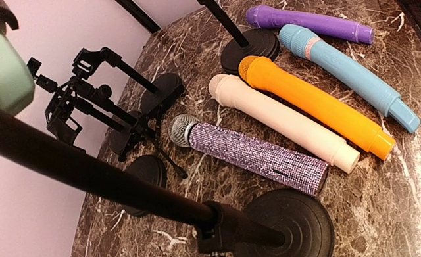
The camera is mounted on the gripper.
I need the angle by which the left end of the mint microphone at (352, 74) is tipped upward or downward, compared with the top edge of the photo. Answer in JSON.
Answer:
{"direction": "up", "degrees": 36}
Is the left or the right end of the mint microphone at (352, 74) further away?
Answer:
left
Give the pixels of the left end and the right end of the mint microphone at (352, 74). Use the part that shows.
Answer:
(281, 29) and (416, 129)
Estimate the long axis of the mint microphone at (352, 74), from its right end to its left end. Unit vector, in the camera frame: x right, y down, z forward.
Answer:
x=-0.42, y=-0.62, z=0.66
